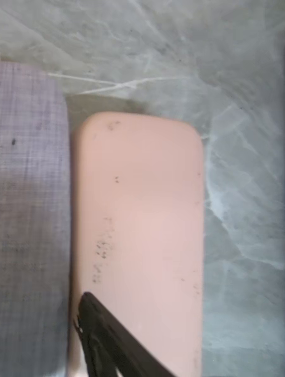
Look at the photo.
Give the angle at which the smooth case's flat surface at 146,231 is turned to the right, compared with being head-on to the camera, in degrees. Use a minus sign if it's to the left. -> 40
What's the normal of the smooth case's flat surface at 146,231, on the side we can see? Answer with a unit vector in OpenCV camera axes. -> x=0.64, y=-0.04, z=-0.77
